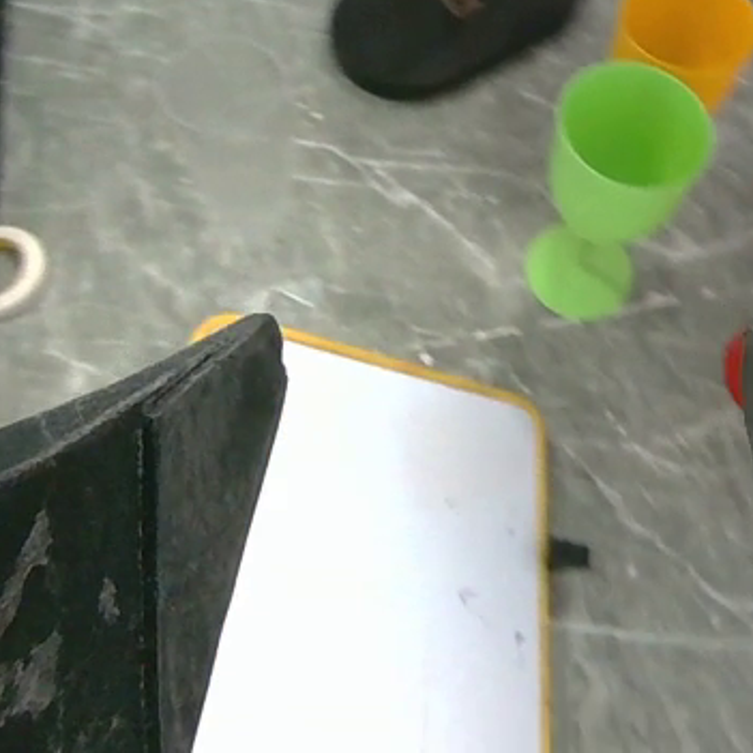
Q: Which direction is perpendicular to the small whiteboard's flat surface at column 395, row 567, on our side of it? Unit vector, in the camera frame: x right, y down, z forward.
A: (0.53, -0.26, -0.81)
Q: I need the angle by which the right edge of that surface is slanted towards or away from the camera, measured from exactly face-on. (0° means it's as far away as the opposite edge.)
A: away from the camera by 33°
